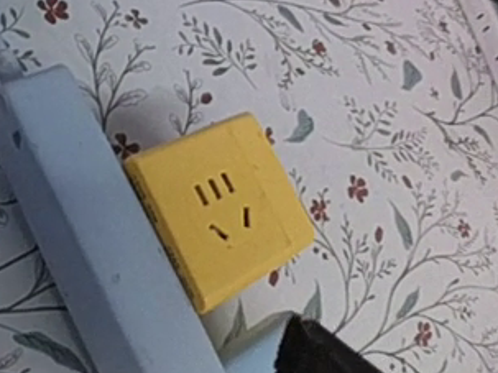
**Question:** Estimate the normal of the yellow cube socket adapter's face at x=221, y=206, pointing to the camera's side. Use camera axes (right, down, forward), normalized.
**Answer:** [0.54, -0.32, -0.78]

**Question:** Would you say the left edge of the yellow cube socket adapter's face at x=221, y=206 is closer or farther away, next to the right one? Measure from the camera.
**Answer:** closer

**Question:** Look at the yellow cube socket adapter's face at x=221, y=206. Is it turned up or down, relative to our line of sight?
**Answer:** up

